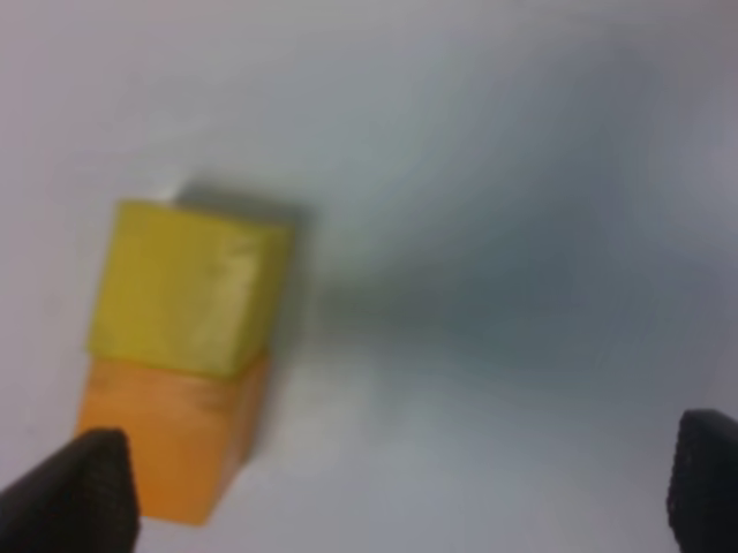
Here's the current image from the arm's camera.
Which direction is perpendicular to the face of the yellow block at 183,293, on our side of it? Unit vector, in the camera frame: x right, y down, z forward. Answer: (-0.01, -0.02, -1.00)
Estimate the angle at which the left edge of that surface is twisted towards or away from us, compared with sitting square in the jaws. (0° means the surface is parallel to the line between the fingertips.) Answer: 2° away from us
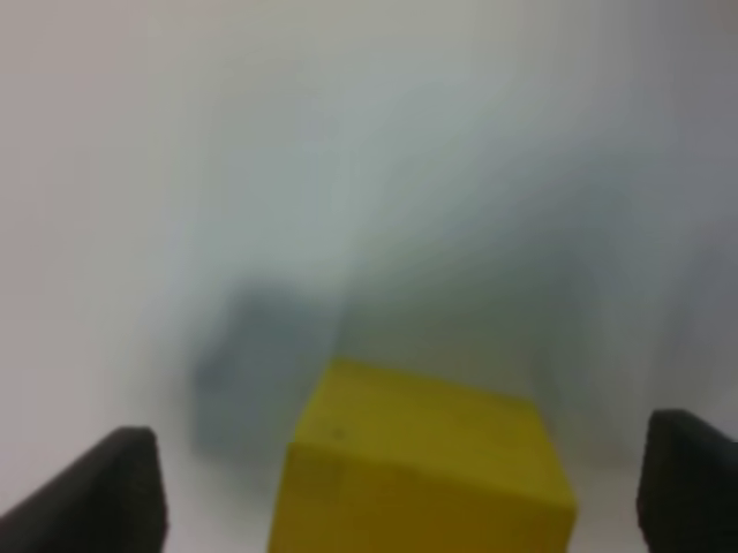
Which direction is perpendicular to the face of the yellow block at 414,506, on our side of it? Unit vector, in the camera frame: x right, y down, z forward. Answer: (-0.06, 0.11, -0.99)
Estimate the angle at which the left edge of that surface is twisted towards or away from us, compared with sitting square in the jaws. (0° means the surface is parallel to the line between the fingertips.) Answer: 5° away from us
